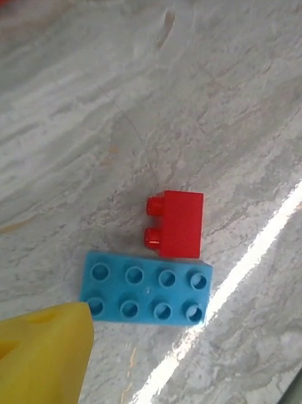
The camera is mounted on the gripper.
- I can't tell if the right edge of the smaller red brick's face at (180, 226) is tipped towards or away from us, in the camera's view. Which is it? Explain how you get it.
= Normal (right, down, forward): x=0.13, y=0.00, z=-0.99
Result: Away.
